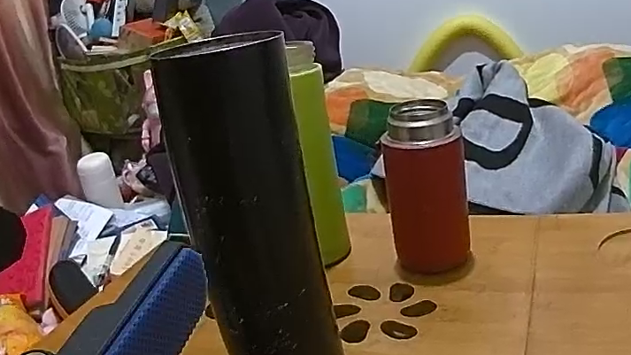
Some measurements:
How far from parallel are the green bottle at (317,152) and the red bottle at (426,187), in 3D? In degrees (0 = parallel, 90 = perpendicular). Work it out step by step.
Ends: upper (300,40); lower (338,263)
Axis, lower to upper (right, down, forward): (-0.16, -0.93, -0.33)
Other ends: upper (414,100); lower (437,273)
Other axis, lower to upper: (-0.18, -0.93, -0.31)
Result: 1 degree.

